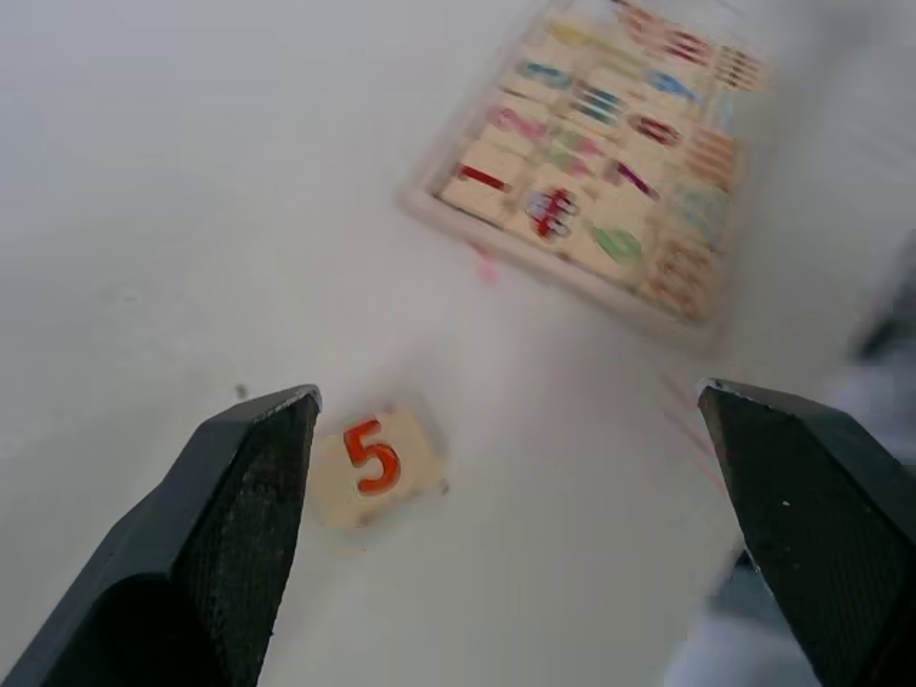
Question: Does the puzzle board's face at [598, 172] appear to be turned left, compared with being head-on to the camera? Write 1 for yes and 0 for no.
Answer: 0

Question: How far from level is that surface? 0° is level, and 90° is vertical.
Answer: 1°

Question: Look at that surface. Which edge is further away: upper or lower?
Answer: Upper

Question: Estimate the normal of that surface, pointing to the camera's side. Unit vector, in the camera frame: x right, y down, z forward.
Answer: [0.16, -0.45, -0.88]

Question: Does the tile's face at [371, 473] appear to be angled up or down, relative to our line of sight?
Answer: Up

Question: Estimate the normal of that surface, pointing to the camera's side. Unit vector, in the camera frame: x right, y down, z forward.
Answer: [0.19, -0.46, -0.87]

